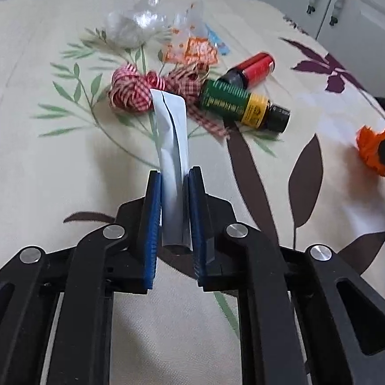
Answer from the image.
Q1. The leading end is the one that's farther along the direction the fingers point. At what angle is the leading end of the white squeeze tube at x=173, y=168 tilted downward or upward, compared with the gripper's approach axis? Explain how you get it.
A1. Ends: upper x=169, y=88; lower x=177, y=248
Axis, lower to upper (right, down, forward): x=-0.08, y=-0.91, z=0.41
Fingers: x=-0.07, y=-0.53, z=0.84
Result: up by 33°

